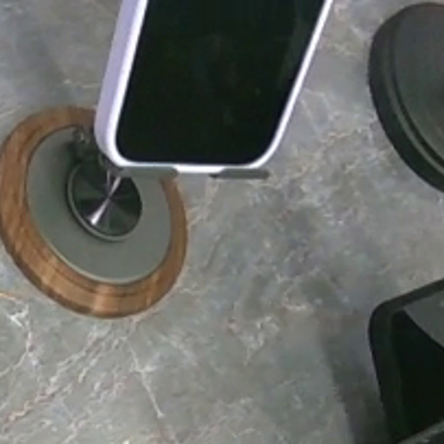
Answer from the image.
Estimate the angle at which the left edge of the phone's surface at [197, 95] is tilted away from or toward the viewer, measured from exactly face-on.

35 deg toward the viewer

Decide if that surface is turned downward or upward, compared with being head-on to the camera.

Downward

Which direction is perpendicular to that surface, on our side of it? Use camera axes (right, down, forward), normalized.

x=0.55, y=0.46, z=-0.70

